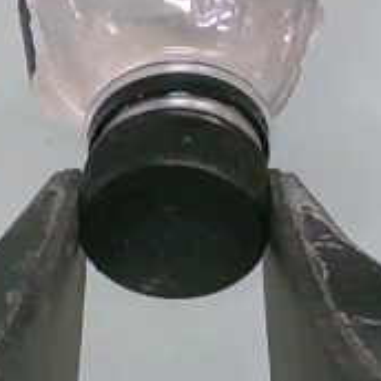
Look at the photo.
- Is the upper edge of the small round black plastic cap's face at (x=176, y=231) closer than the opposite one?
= yes
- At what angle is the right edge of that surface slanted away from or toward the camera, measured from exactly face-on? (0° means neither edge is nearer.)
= 3° toward
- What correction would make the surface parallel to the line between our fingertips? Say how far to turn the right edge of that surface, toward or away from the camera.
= turn it 2° away from the camera
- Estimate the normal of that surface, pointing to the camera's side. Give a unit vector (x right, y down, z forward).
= x=-0.03, y=0.60, z=-0.80
